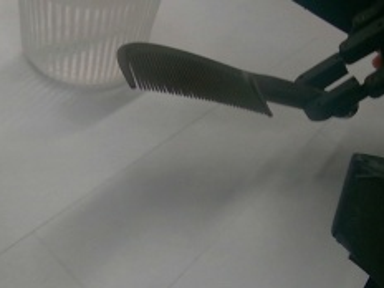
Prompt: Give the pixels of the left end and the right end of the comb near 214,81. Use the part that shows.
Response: 116,60 and 319,103

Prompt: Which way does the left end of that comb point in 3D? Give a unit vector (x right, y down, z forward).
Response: x=-0.82, y=-0.10, z=-0.56

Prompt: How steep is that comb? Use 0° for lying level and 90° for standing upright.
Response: 10°

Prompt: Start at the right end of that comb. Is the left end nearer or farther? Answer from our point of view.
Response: nearer

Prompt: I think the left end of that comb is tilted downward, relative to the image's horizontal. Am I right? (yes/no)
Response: no

